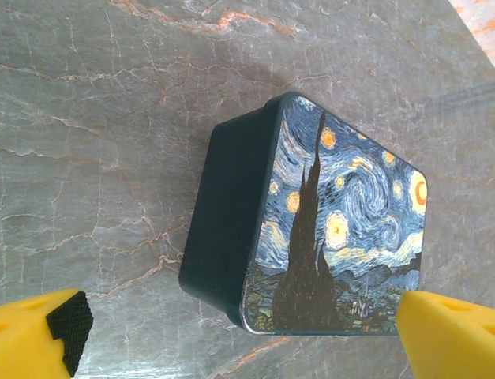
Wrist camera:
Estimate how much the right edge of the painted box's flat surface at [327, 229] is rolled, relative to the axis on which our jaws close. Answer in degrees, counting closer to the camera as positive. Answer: -37
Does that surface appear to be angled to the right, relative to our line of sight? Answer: Yes.
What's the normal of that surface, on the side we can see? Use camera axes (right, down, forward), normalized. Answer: (0.60, -0.03, -0.80)
